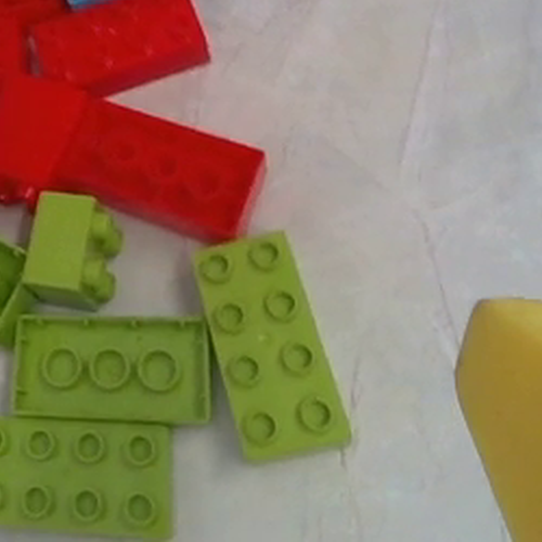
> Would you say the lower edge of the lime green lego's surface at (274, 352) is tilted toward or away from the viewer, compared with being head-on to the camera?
Toward
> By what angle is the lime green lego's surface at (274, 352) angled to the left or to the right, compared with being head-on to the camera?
Left by 1°
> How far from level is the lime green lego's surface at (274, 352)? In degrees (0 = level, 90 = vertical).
1°
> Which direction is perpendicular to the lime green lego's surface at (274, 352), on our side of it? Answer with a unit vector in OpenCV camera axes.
x=-0.02, y=-0.25, z=-0.97
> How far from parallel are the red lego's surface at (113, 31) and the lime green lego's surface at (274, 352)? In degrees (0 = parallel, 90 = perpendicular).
1°
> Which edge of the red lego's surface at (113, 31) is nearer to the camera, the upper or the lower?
Lower
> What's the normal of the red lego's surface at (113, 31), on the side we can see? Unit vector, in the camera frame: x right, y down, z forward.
x=0.00, y=-0.24, z=-0.97
